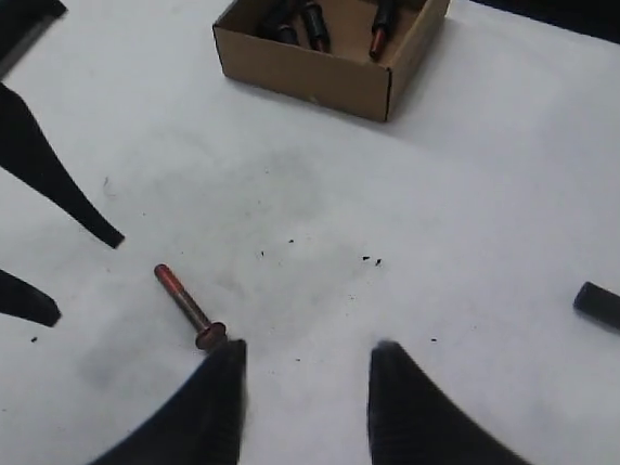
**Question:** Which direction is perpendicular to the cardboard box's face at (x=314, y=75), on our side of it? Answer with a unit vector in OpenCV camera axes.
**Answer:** (-0.43, 0.76, -0.48)

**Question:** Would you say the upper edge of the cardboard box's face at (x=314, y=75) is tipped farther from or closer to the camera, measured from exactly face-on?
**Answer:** closer

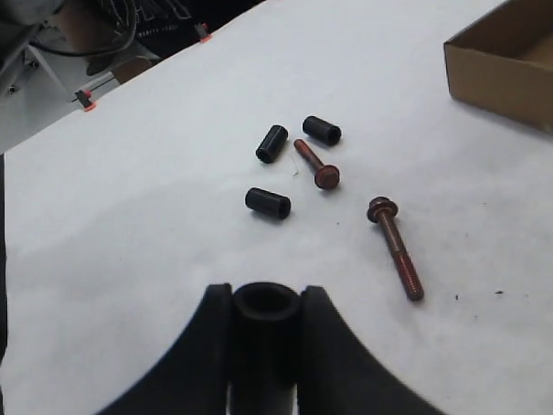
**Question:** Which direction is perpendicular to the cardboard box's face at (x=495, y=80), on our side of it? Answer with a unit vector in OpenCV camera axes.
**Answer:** (-0.79, 0.57, -0.23)

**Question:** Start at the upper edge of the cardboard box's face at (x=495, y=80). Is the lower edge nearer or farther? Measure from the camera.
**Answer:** farther

